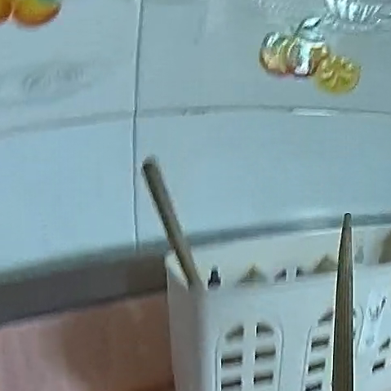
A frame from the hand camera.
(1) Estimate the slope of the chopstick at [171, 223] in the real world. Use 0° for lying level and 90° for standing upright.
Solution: 64 deg.
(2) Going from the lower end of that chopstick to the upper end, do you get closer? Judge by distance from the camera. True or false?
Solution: True.
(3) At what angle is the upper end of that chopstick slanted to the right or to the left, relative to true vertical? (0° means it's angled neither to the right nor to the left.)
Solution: To the left by 17 deg.
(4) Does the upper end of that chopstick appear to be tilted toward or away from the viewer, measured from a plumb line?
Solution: Toward the viewer.
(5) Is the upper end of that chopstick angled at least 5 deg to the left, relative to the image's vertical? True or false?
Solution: True.
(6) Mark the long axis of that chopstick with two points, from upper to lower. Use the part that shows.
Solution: [146, 158] and [197, 289]
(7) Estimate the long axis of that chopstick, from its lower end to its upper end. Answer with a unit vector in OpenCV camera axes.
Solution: [-0.26, -0.76, -0.60]
